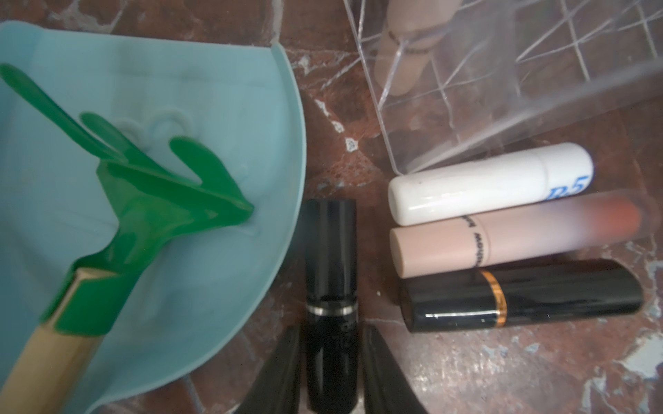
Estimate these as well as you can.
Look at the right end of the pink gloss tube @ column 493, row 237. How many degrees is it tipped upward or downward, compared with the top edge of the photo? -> 11 degrees upward
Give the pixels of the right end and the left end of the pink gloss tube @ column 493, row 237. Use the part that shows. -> column 657, row 204 and column 392, row 257
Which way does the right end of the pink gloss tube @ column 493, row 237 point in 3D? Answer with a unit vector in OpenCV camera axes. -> (0.98, -0.18, 0.01)
